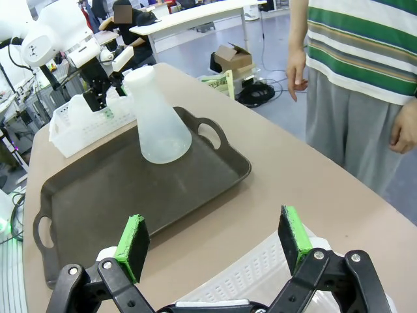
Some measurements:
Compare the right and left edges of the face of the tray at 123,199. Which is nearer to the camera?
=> right
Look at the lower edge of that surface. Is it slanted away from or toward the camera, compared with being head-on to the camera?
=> toward
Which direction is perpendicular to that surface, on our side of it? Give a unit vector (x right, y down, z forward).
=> (-0.21, -0.71, -0.68)
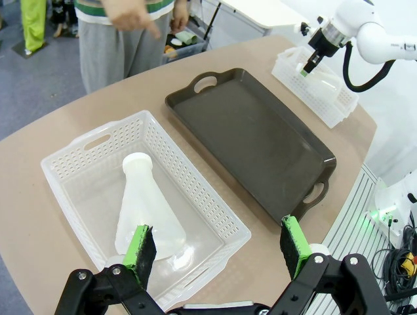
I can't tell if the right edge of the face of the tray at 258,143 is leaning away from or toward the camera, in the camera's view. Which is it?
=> away
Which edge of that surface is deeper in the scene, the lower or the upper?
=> upper
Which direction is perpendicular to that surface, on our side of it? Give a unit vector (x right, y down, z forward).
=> (0.27, -0.50, -0.82)
